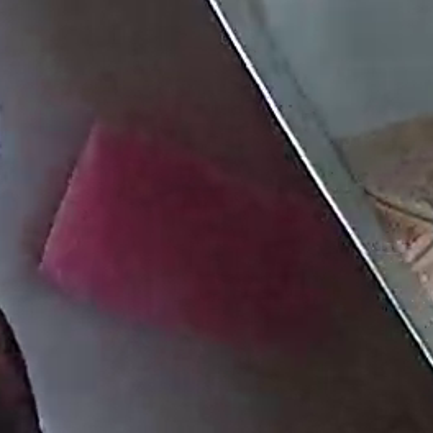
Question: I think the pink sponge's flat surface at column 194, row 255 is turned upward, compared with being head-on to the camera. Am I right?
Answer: no

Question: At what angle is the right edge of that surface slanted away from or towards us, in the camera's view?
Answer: 6 degrees towards

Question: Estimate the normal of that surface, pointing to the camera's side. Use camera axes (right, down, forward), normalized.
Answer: (-0.09, 0.19, -0.98)

